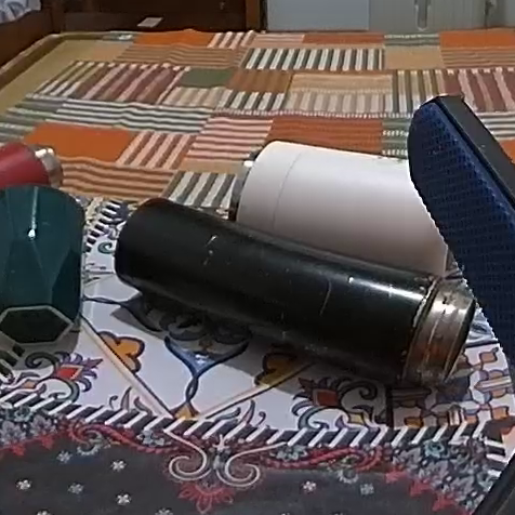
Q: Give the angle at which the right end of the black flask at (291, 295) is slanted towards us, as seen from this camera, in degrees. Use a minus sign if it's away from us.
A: 24
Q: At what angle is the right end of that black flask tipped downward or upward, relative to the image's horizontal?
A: Downward by 18°
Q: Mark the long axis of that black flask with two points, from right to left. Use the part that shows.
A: (465, 345) and (120, 230)
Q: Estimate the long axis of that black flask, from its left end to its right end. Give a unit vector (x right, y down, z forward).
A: [0.84, 0.31, -0.44]
